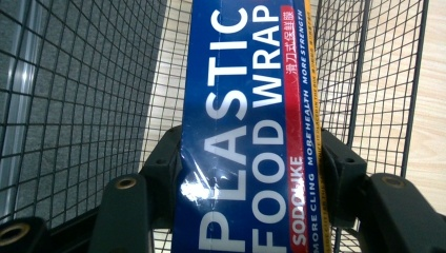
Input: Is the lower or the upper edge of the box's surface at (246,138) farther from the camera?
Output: upper
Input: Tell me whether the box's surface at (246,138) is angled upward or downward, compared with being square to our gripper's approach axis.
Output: up
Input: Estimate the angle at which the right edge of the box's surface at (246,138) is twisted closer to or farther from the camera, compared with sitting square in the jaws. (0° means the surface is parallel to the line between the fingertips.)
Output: 5 degrees closer
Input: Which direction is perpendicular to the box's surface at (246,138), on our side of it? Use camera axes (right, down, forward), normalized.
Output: x=-0.09, y=-0.26, z=-0.96
